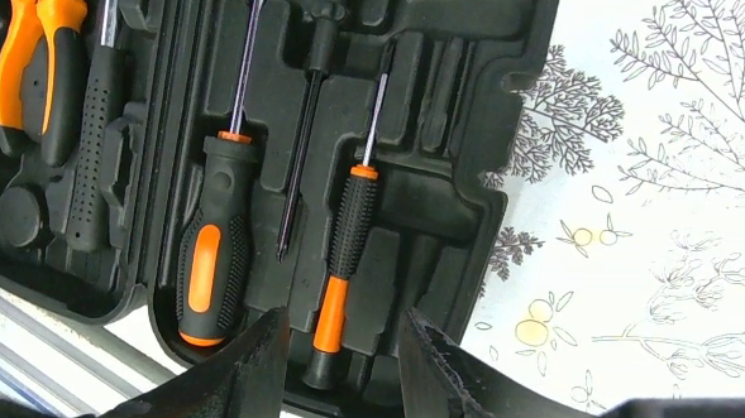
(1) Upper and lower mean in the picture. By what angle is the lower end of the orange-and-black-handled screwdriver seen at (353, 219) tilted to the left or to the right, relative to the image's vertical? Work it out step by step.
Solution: Ends: lower (316, 388); upper (393, 42)
Result: 13 deg to the left
